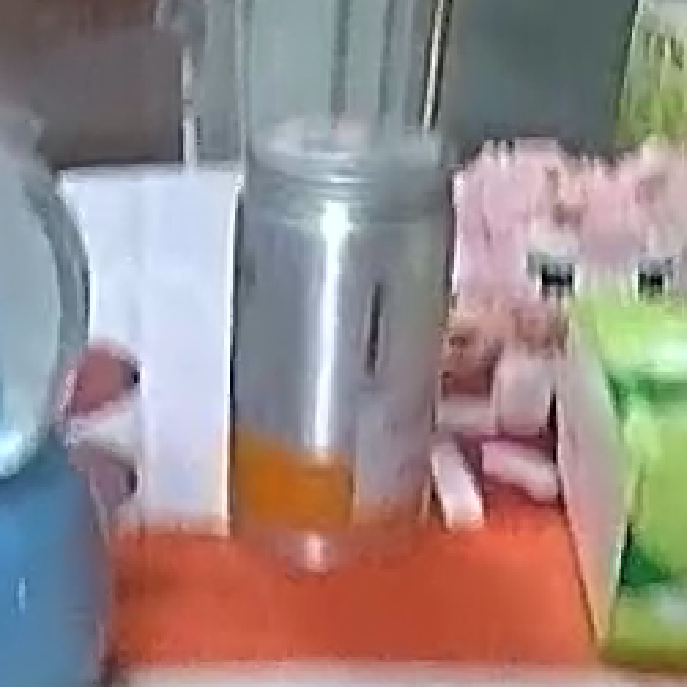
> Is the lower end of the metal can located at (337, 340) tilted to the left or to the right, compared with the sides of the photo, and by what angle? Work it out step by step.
Ends: lower (325, 565); upper (352, 119)
Result: 3 deg to the left
